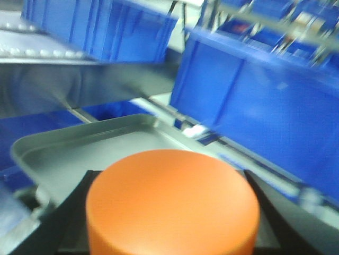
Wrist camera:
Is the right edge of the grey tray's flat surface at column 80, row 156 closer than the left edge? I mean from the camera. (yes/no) No
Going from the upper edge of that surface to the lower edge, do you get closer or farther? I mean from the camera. Closer
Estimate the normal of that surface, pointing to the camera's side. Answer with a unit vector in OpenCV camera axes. x=0.34, y=-0.84, z=-0.42
